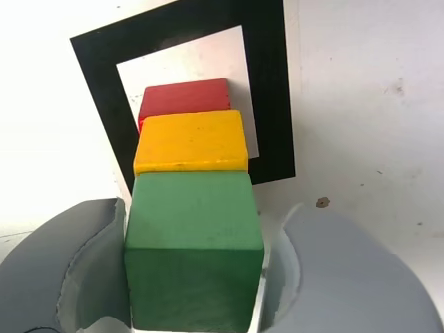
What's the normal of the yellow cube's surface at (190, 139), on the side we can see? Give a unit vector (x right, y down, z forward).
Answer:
(0.01, -0.85, -0.53)
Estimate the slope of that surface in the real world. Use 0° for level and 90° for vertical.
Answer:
89 degrees
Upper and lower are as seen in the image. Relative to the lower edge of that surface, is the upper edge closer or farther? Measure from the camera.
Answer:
farther
